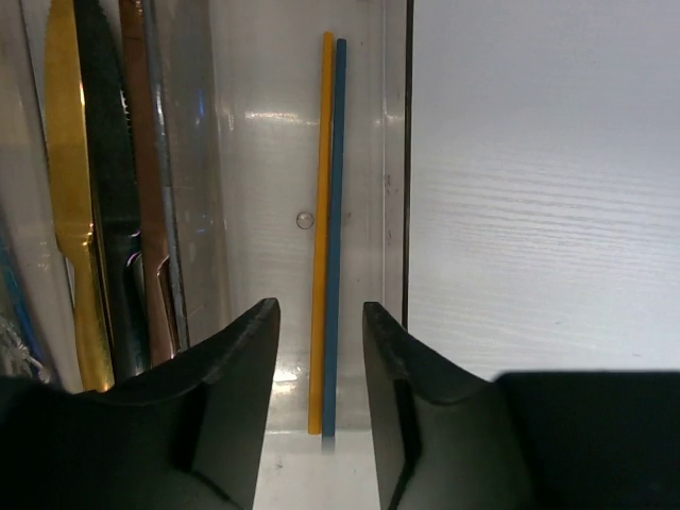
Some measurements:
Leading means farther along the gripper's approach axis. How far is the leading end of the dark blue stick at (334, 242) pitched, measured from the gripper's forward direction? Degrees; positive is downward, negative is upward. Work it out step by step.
Ends: upper (341, 39); lower (328, 436)
Axis, lower to upper (right, down, forward): [0.04, -0.98, -0.20]
Fingers: [0.00, -0.76, 0.65]
Result: -52
